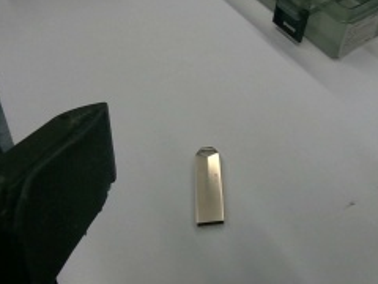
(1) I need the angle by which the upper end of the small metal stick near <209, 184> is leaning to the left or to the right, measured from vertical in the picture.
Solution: Left by 2°.
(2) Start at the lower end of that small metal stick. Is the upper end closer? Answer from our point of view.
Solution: No.
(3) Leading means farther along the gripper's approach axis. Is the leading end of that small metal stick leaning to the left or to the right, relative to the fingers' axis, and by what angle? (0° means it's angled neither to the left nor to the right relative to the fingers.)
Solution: Left by 7°.
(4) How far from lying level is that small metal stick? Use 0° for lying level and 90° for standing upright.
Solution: 2°.
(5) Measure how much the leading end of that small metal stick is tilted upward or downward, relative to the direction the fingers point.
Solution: Up by 31°.
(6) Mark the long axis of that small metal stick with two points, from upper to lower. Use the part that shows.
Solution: <208, 147> and <210, 224>
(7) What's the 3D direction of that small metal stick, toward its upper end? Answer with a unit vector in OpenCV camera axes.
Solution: (0.01, -0.82, 0.57)
